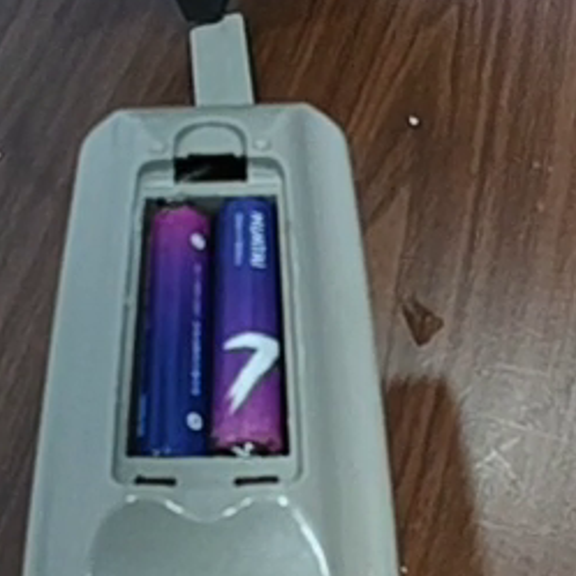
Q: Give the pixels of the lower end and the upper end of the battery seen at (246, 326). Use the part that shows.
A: (249, 455) and (243, 198)
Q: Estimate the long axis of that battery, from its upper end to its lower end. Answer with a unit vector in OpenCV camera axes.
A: (0.05, 0.80, -0.60)
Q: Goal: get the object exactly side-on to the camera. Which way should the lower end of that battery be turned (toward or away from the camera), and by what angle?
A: turn it 35° away from the camera
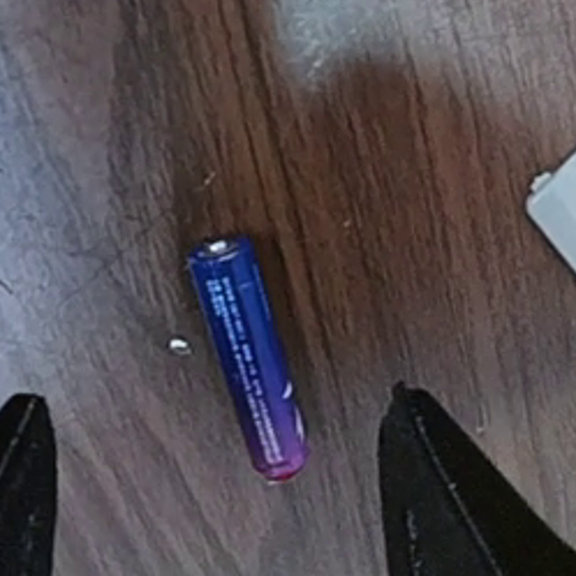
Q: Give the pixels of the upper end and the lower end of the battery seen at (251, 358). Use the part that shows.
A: (213, 239) and (290, 477)
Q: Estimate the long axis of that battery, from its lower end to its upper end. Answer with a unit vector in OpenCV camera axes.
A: (-0.26, -0.88, -0.41)
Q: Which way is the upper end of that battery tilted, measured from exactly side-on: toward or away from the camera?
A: toward
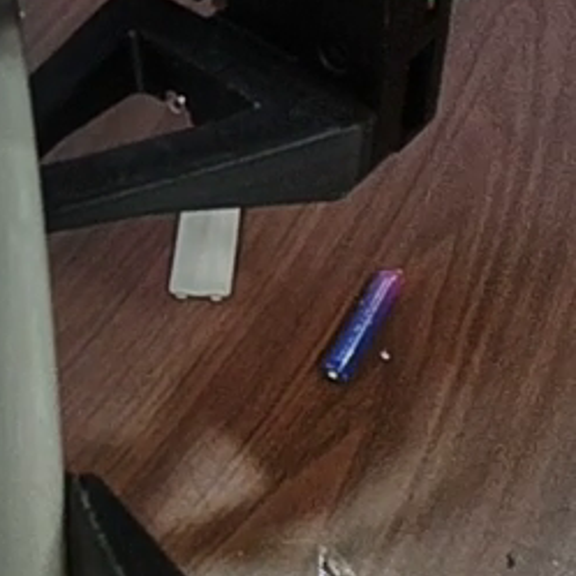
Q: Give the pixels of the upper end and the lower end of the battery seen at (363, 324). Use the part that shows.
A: (396, 267) and (329, 379)
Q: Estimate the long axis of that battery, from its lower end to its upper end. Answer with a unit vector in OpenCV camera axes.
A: (0.51, -0.74, 0.43)
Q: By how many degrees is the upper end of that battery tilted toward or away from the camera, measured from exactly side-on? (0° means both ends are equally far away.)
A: 26° away
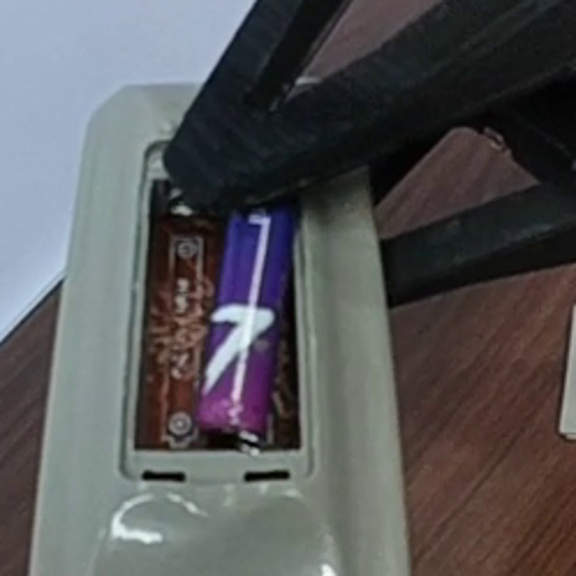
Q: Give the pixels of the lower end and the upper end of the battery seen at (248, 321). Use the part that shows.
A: (232, 442) and (264, 201)
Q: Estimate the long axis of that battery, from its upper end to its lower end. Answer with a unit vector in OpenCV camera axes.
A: (-0.10, 0.88, -0.46)
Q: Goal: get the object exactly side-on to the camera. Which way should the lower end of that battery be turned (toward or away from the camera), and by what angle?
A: turn it 25° away from the camera
